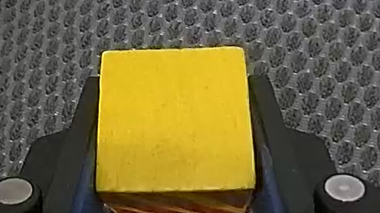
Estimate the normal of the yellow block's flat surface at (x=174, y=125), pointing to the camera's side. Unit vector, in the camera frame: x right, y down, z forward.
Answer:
(-0.02, -0.37, -0.93)
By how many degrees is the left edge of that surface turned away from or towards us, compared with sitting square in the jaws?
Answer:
3° away
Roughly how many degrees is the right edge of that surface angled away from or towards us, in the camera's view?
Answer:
3° towards
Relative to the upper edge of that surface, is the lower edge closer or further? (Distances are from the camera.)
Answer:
closer
